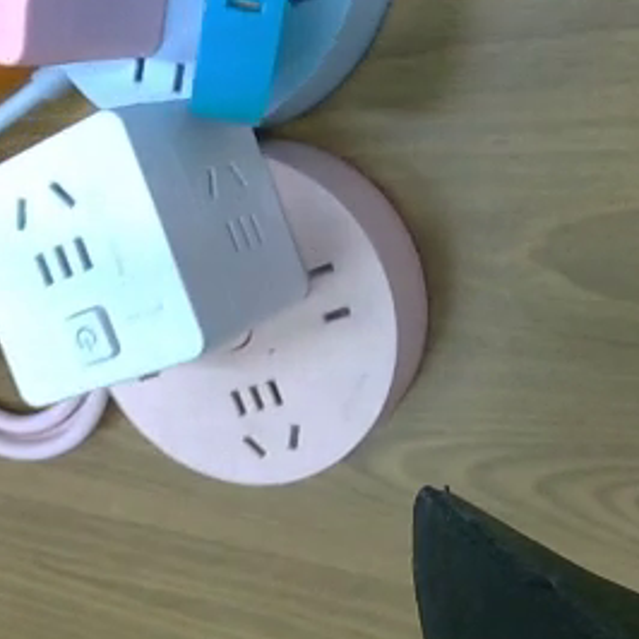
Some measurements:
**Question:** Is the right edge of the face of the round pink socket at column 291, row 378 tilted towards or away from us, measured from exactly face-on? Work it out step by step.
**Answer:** Normal (right, down, forward): x=-0.38, y=0.26, z=-0.89
Result: Towards

